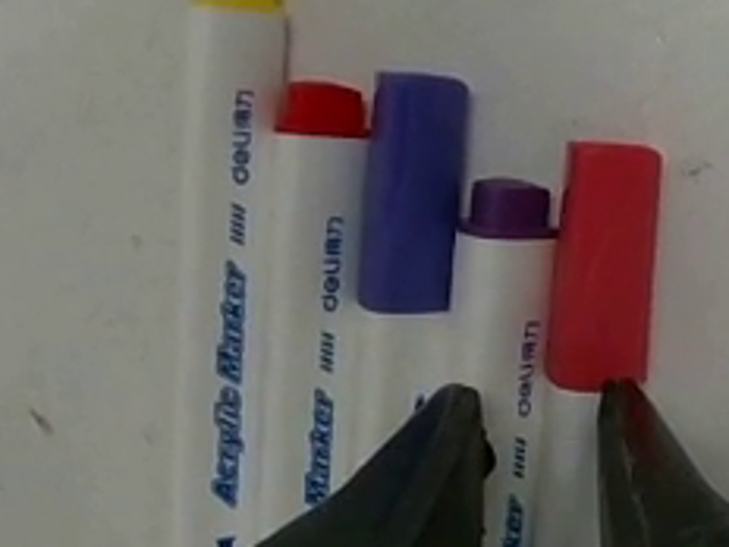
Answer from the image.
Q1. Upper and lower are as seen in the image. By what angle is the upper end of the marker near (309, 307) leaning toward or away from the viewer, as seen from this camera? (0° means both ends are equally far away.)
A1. Toward the viewer by 6 degrees

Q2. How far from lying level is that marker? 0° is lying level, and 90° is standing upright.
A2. 2 degrees

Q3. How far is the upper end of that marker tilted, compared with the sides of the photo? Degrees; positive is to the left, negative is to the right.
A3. -2

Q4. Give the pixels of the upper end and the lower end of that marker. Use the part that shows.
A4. (315, 81) and (303, 536)

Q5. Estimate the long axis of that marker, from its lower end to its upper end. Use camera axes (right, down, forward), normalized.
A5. x=0.03, y=-1.00, z=-0.08

